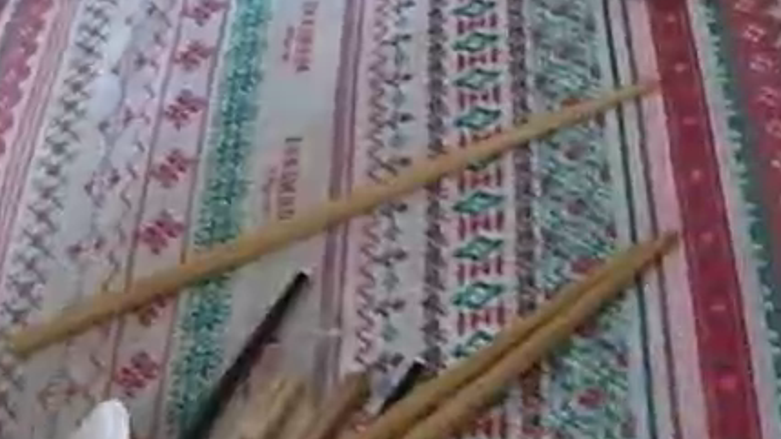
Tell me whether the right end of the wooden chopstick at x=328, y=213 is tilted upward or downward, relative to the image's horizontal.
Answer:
Upward.
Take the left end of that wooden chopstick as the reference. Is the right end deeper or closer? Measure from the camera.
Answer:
Closer.
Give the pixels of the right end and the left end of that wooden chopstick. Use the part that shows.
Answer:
x=656, y=82 and x=7, y=352
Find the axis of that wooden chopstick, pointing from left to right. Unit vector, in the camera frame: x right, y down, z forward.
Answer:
[0.92, -0.37, -0.11]
